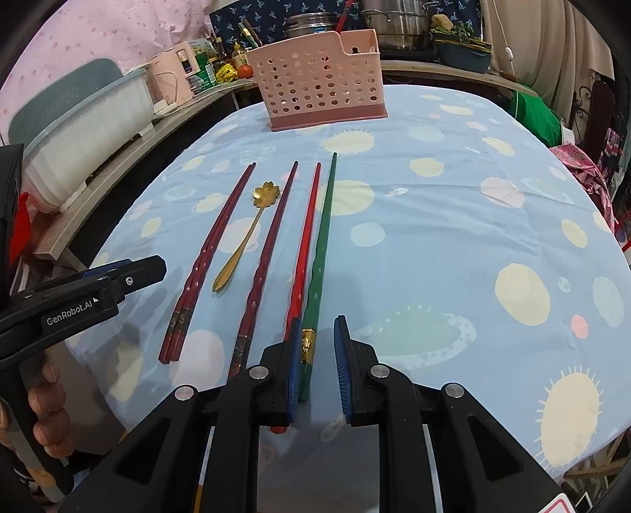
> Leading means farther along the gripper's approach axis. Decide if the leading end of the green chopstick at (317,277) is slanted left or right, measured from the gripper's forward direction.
right
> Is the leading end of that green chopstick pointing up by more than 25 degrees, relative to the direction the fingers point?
yes
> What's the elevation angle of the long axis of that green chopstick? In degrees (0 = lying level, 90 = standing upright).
2 degrees
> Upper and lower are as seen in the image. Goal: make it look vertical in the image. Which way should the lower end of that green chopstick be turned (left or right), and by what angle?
turn it 8 degrees right
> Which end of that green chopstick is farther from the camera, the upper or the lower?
the upper end
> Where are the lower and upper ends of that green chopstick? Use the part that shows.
(300,402) and (334,153)
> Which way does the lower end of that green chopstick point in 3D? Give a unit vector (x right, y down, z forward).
(-0.12, 0.76, -0.64)
